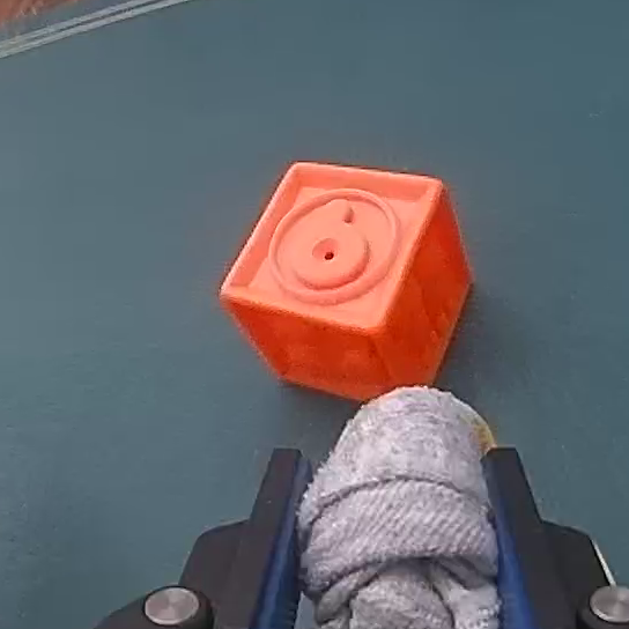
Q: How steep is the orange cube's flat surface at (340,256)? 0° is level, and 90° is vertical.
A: 4 degrees.
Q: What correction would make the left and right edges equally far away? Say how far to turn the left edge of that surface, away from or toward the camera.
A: Turn it toward the camera by 23 degrees.
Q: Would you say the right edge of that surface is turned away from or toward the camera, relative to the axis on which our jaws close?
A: Toward.
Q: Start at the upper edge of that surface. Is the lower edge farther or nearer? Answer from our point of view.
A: Nearer.
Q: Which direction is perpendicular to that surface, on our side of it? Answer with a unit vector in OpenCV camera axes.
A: x=-0.36, y=-0.48, z=-0.80
